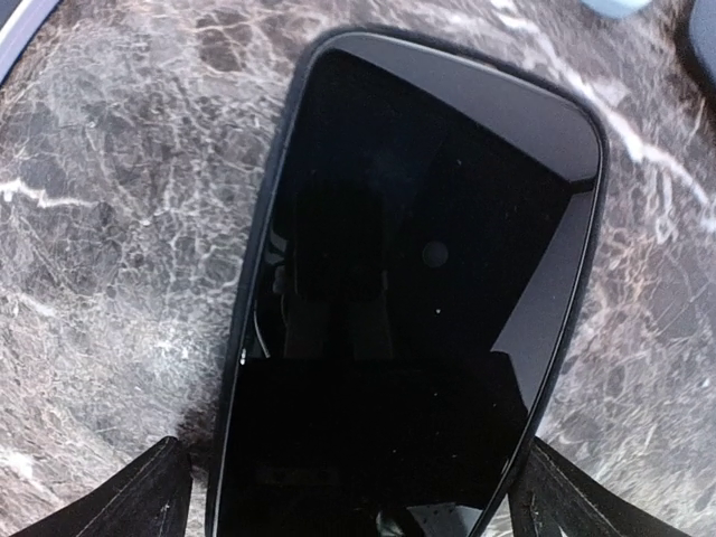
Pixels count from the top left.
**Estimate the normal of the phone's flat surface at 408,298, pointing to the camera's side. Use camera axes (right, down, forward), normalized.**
[0.02, 0.11, -0.99]

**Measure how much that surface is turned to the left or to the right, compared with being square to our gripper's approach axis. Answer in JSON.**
{"direction": "none", "degrees": 0}

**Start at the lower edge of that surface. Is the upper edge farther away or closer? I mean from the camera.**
closer

